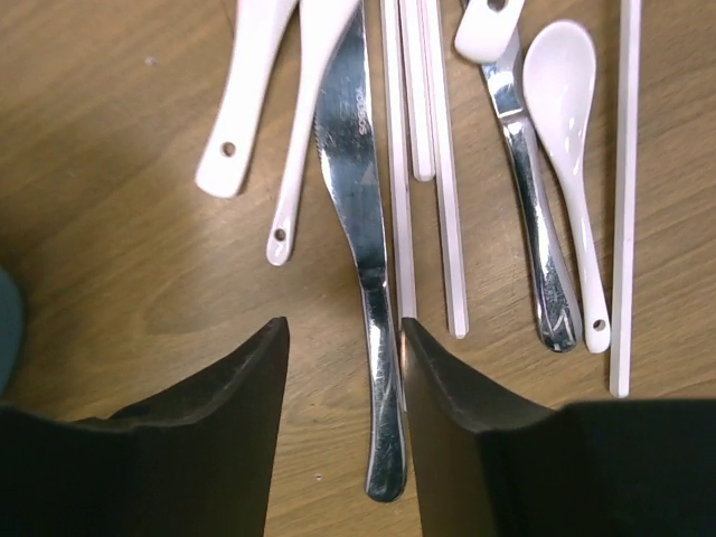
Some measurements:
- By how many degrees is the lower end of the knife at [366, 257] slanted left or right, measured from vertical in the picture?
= 8 degrees right.
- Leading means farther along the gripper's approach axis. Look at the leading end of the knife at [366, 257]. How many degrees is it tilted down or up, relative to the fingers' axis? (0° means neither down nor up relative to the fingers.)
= 55 degrees up.
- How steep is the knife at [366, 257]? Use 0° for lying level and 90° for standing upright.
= 0 degrees.
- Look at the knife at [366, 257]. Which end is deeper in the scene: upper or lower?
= Lower.
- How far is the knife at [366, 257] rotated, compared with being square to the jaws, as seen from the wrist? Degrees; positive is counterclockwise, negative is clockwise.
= 9
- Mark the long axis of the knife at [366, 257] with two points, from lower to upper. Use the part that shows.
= [399, 500] and [331, 6]
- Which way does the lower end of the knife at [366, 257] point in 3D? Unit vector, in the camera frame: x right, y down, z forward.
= [0.14, 0.96, 0.24]
